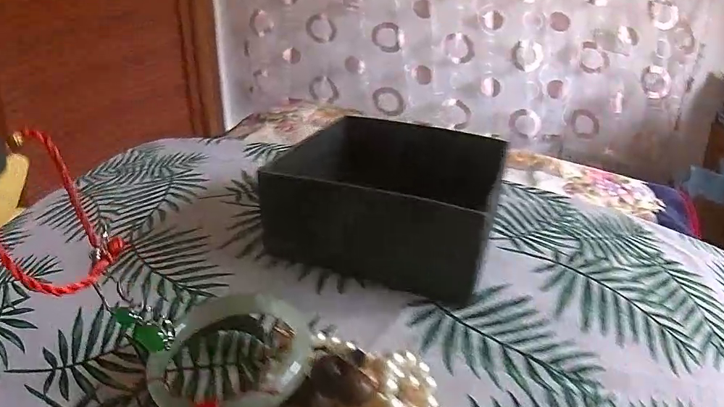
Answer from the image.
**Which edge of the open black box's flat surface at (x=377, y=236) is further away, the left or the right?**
The left edge.

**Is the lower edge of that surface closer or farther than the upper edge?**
Farther.

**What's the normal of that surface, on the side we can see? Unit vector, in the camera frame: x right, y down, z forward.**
(-0.37, 0.43, -0.83)

